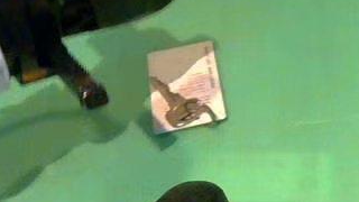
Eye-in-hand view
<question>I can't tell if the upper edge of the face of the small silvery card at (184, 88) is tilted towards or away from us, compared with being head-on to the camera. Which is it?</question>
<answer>away</answer>
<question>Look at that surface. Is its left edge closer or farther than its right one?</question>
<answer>farther</answer>
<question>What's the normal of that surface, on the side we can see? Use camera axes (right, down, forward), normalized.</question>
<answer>(-0.27, -0.62, -0.74)</answer>
